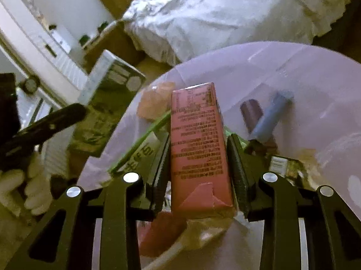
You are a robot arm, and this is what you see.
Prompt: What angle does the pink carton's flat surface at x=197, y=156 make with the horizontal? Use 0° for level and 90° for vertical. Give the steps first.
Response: Normal (right, down, forward): x=-0.24, y=-0.47, z=-0.85
Up: x=-0.57, y=-0.46, z=-0.68
Result: 22°

